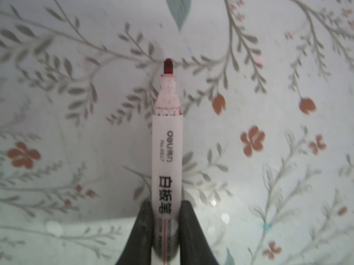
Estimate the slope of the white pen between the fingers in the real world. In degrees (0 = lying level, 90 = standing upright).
7°.
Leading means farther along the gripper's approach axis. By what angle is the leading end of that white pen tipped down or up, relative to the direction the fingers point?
66° up.
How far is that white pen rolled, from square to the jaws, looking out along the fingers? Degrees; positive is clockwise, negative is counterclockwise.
1
